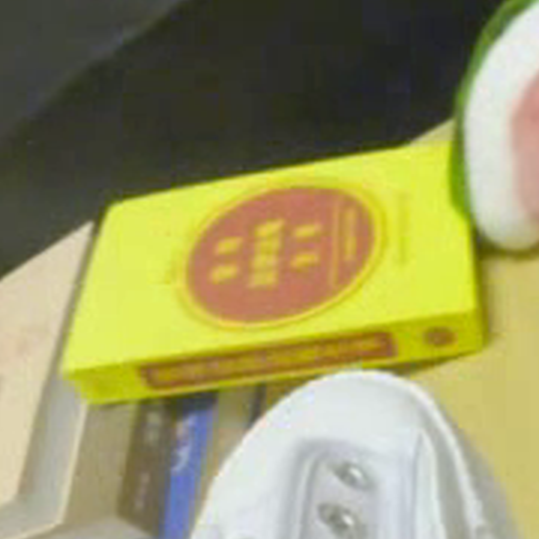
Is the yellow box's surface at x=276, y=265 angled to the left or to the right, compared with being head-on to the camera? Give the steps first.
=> Normal (right, down, forward): [-0.30, -0.64, -0.71]
Result: to the left
